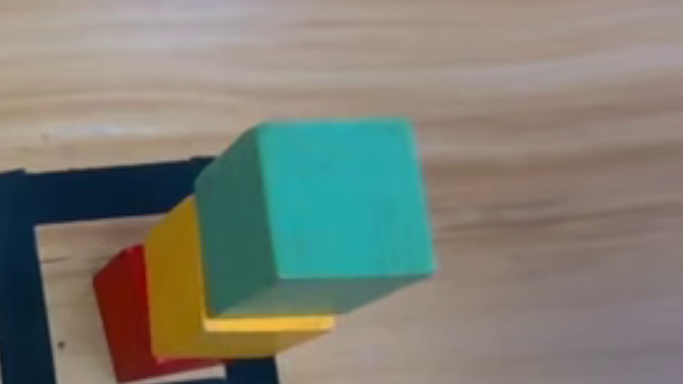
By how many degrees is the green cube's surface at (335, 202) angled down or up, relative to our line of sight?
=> 19° up.
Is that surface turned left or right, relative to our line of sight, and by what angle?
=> 29° right.
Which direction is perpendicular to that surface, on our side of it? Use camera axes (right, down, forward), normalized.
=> x=0.46, y=-0.30, z=-0.83
